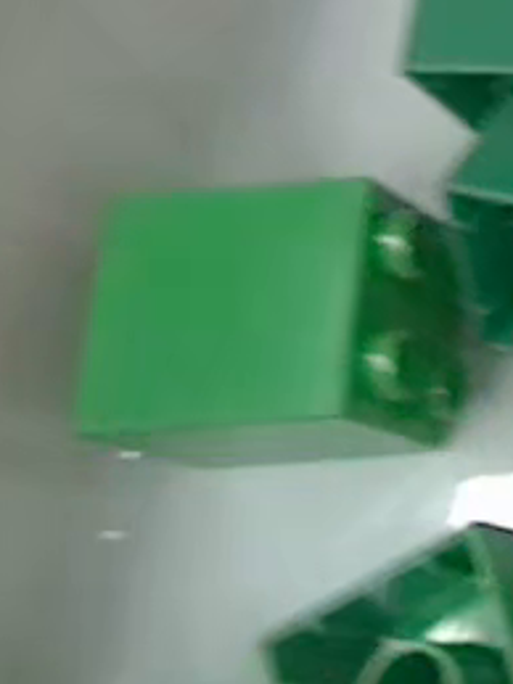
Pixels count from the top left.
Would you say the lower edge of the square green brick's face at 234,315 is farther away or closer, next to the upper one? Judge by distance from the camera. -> Closer
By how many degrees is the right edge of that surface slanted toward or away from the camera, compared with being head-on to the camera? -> 34° toward the camera
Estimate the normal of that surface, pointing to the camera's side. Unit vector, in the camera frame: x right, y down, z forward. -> (-0.55, -0.15, -0.82)
